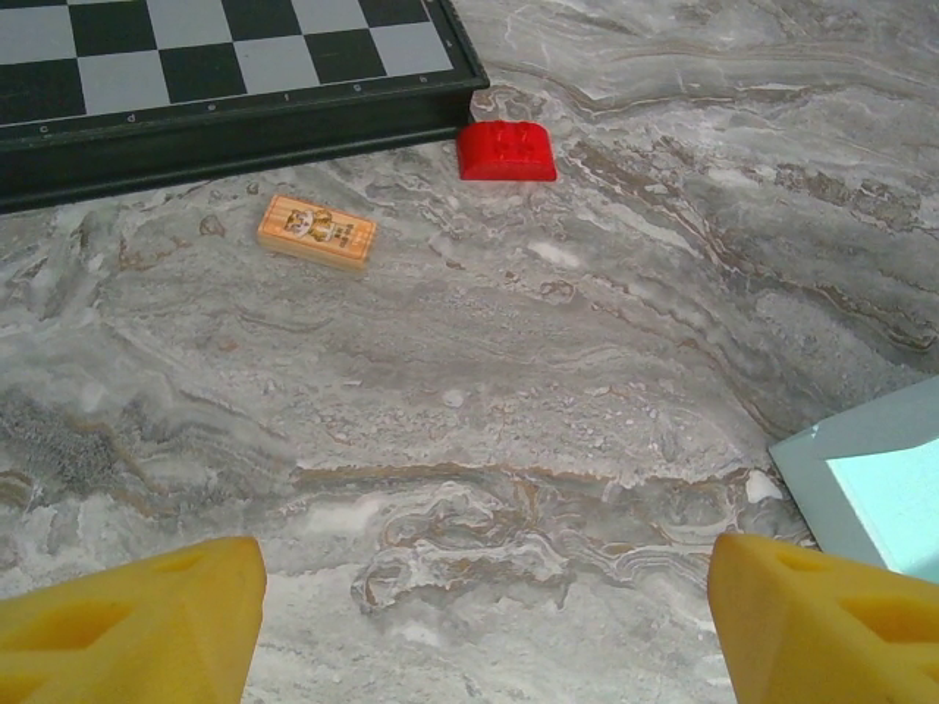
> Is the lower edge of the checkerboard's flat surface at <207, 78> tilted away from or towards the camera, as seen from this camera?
Towards the camera.
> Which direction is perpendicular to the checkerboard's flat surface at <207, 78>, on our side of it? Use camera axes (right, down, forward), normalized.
(0.16, -0.38, -0.91)
